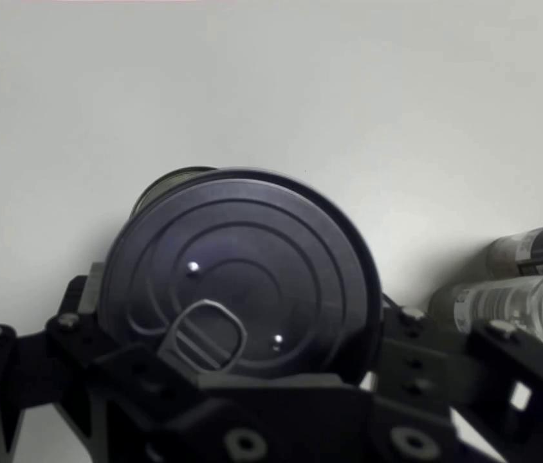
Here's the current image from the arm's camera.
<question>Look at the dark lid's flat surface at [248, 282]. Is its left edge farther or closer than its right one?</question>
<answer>Closer.</answer>
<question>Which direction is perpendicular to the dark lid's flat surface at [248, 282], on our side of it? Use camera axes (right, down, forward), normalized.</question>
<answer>[0.20, -0.04, -0.98]</answer>
